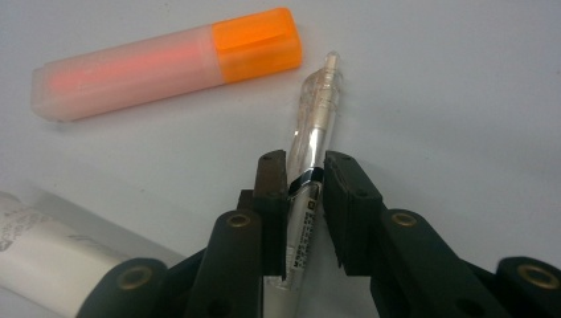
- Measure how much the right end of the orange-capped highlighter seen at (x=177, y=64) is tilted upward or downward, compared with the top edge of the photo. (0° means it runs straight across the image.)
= Up by 13 degrees.
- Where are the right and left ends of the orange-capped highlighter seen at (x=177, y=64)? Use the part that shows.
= (x=299, y=36) and (x=26, y=99)
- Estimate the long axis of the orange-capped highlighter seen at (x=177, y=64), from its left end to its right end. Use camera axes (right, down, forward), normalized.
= x=0.98, y=-0.22, z=0.00
